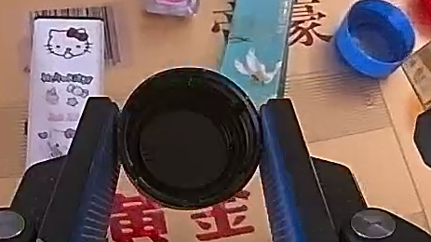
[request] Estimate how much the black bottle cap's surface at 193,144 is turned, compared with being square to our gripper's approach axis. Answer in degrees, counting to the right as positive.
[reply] 2
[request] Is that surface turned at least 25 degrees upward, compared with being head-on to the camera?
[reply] No.
